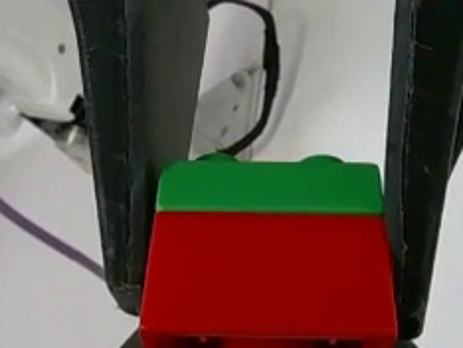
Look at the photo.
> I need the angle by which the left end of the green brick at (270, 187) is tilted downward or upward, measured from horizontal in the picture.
upward by 1°
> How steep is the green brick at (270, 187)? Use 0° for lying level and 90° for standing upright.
45°
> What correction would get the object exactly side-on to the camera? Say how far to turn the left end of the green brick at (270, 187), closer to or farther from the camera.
0°
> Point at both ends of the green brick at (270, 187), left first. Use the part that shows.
(157, 184) and (383, 189)
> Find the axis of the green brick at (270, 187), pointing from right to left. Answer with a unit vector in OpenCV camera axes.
(-1.00, -0.02, 0.04)
